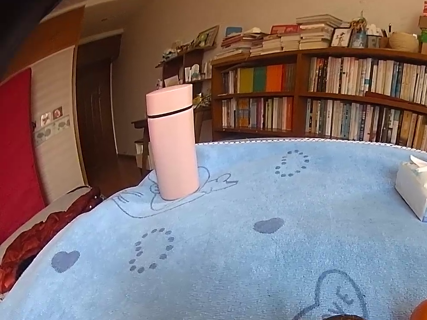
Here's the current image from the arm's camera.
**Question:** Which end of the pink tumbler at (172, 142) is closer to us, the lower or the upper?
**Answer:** the upper end

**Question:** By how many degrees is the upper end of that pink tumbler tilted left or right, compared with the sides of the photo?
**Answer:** 6 deg left

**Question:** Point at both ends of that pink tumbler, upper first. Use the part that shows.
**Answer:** (169, 86) and (181, 197)

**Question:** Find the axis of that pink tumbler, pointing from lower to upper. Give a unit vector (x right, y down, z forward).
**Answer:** (-0.11, -0.92, -0.39)

